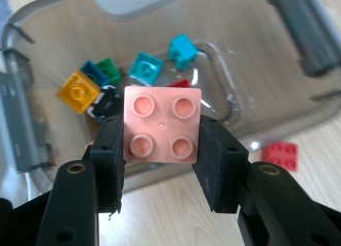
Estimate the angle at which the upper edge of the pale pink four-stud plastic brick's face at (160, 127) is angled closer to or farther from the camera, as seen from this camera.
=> 6 degrees closer.
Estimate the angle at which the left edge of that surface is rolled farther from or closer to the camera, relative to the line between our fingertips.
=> 3 degrees farther.
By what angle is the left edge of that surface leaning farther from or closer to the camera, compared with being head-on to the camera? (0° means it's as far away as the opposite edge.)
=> 3 degrees closer.
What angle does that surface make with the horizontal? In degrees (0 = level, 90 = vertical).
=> 15 degrees.
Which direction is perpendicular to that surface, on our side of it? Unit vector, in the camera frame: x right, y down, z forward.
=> (0.10, 0.09, -0.99)
